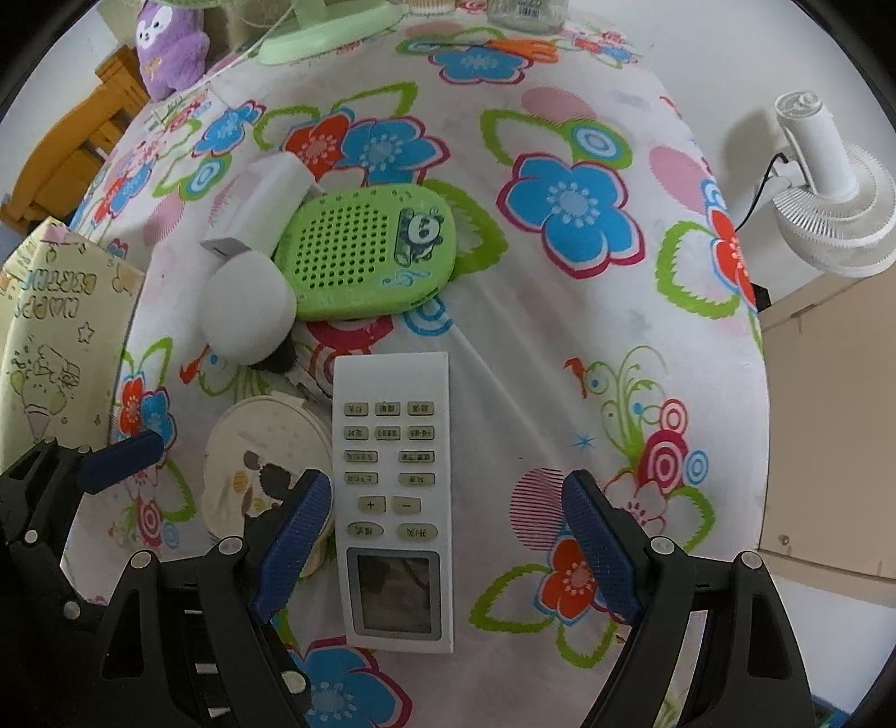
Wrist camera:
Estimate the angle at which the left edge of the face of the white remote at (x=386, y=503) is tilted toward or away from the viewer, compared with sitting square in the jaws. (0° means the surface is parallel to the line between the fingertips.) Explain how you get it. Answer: Normal (right, down, forward): [-0.05, -0.21, -0.98]
Line between the fingertips: [1.00, 0.00, 0.01]
Result: away from the viewer by 4 deg
